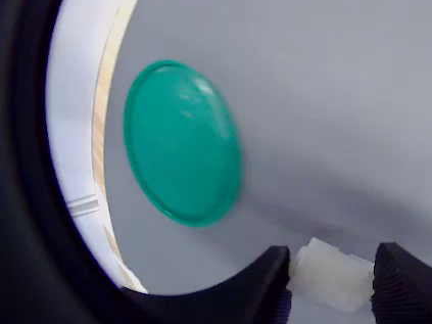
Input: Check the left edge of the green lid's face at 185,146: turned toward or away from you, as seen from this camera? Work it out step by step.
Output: Normal (right, down, forward): [-0.50, 0.18, -0.84]
Result: away
